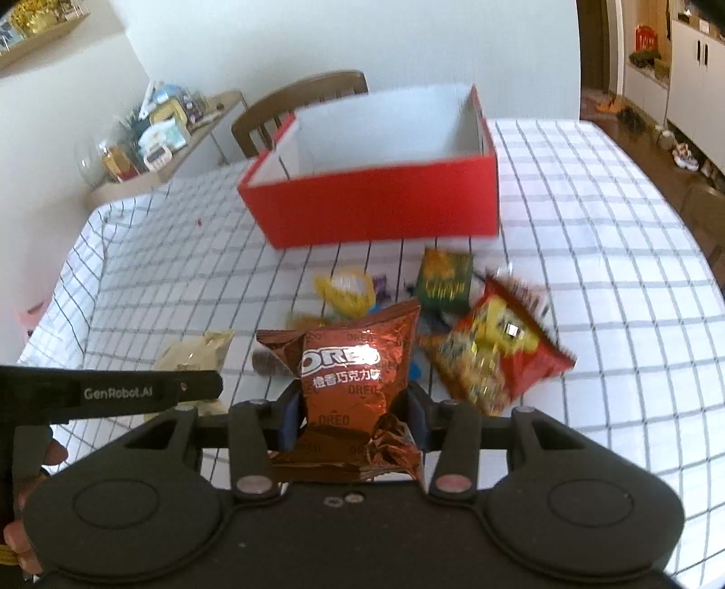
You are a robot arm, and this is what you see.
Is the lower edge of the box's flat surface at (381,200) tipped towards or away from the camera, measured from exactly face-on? away
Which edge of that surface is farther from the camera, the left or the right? left
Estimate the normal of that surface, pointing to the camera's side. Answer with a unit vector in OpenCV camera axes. x=-0.15, y=0.85, z=-0.50
